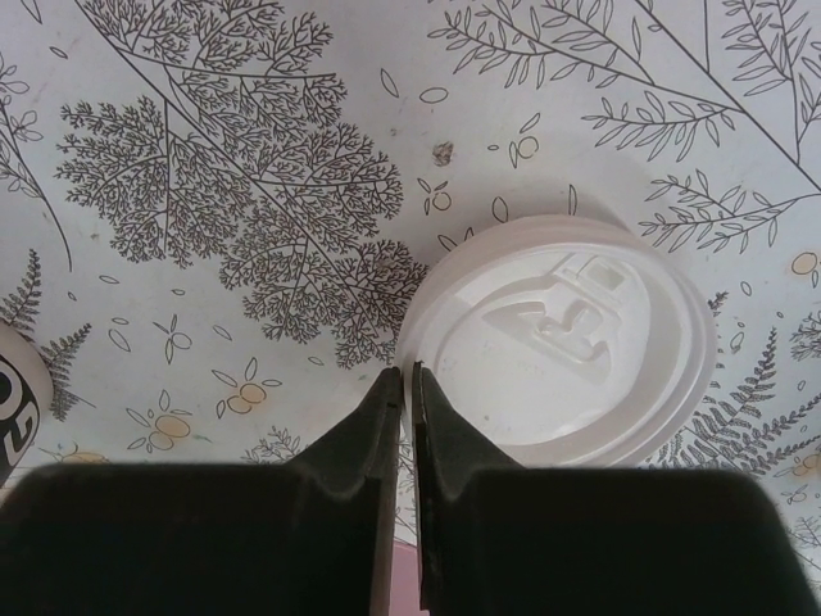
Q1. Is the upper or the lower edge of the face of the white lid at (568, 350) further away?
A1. Lower.

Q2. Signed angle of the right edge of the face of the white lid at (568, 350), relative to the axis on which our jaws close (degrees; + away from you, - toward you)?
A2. 3

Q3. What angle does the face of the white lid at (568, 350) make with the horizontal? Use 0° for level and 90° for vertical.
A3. 3 degrees.

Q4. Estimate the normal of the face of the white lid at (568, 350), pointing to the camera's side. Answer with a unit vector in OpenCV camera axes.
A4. (0.05, 0.48, -0.88)

